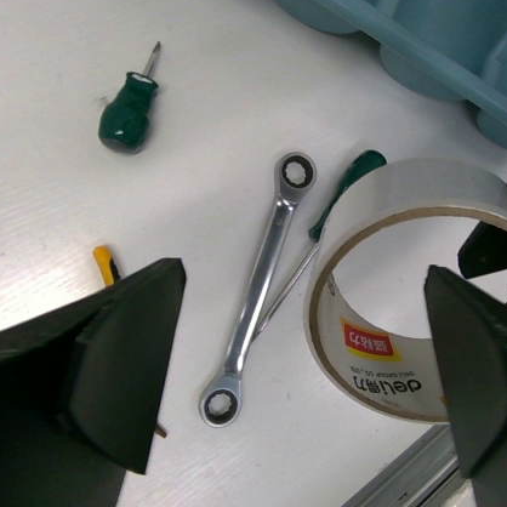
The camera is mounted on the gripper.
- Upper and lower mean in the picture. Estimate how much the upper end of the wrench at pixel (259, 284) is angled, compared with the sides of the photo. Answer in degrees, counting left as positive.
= -18
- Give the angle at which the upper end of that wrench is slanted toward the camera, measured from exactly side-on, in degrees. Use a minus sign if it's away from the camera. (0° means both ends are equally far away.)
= -3
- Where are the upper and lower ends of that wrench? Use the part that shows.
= (301, 153) and (214, 426)
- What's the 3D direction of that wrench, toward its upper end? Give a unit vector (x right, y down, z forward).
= x=0.30, y=-0.95, z=0.10
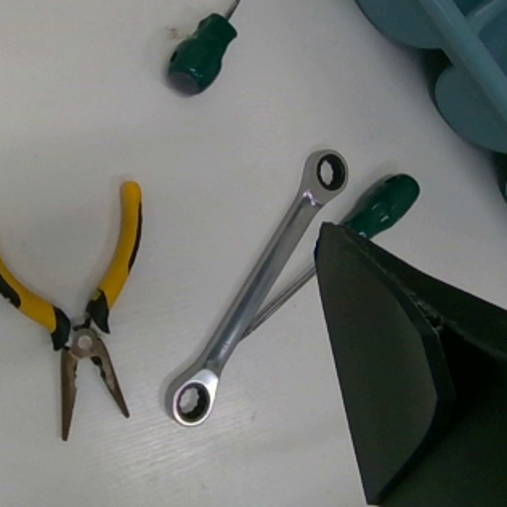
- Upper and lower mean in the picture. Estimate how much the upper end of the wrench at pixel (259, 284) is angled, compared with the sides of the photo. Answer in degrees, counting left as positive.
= -31
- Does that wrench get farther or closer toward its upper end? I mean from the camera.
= farther
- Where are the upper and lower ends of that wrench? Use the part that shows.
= (337, 153) and (176, 420)
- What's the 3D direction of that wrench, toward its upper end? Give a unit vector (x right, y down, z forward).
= x=0.50, y=-0.81, z=0.31
